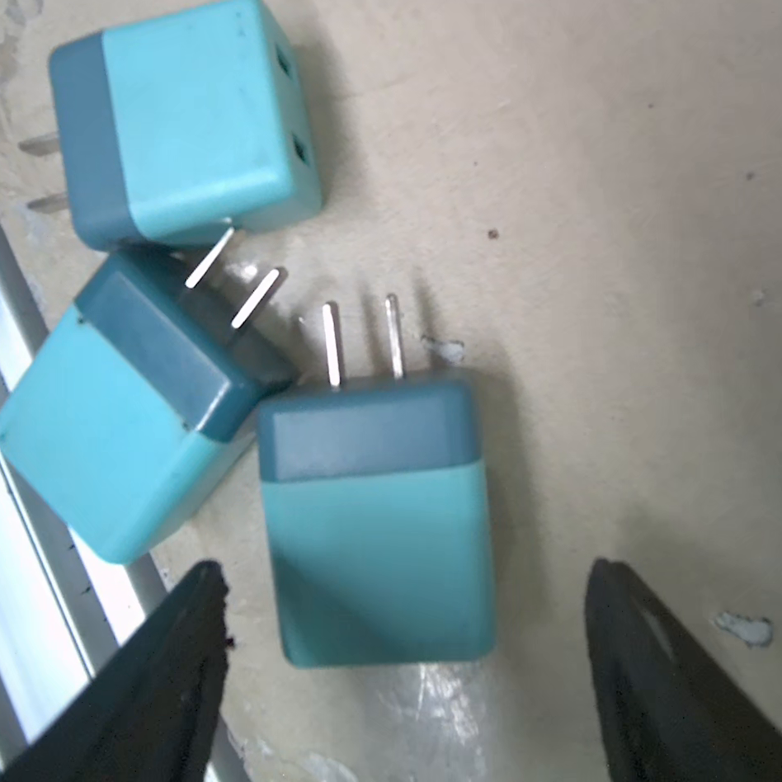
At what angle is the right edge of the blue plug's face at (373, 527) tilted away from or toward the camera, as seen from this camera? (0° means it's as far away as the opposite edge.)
11° toward.

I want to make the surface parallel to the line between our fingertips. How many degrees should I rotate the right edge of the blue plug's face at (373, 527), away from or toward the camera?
Turn it 6° away from the camera.

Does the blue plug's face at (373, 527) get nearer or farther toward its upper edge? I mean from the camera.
Nearer.

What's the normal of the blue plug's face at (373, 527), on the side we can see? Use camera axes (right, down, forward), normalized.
(-0.15, 0.13, -0.98)

